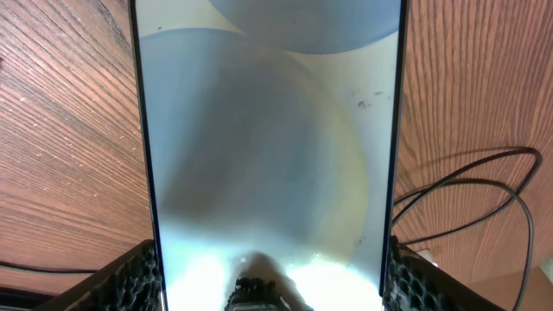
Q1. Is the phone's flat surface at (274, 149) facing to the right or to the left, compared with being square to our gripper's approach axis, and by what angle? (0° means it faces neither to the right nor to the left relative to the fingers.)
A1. Right by 1 degree

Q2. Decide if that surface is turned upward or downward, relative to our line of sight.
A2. Down

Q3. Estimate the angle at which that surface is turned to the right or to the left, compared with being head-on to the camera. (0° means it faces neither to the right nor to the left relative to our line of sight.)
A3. 0 degrees

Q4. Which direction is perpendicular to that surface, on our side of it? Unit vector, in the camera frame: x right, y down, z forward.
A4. (0.01, 0.32, -0.95)

